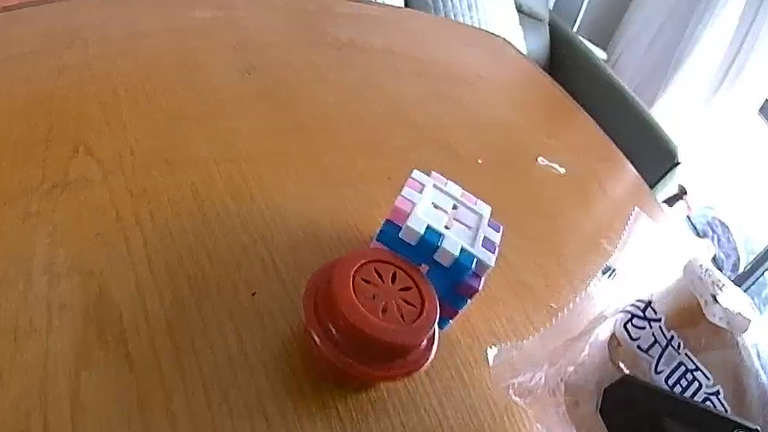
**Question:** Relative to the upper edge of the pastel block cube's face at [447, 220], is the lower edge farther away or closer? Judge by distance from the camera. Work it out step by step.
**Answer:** Normal (right, down, forward): x=0.38, y=-0.66, z=-0.65
Result: closer

